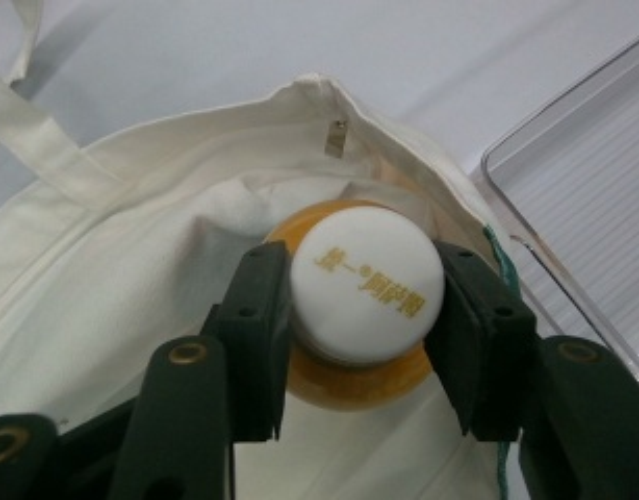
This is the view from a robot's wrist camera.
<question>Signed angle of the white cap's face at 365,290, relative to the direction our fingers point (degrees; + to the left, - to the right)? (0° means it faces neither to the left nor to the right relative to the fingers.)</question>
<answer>2</answer>
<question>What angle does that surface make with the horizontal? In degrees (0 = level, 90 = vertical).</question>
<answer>4°.</answer>
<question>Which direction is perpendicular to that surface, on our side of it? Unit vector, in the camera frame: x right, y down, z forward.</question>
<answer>(-0.02, -0.15, -0.99)</answer>
